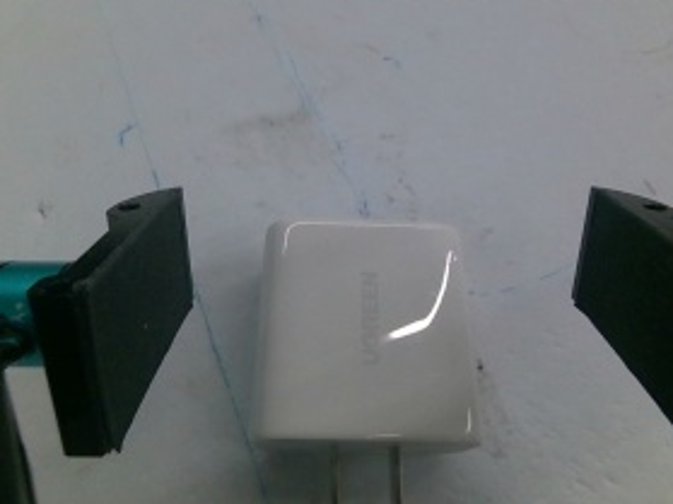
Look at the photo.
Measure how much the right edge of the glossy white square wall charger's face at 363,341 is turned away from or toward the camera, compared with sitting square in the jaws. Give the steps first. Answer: Normal (right, down, forward): (0.05, -0.45, -0.89)
Line between the fingertips: (1.00, 0.00, 0.00)
Result: Away by 3 deg.
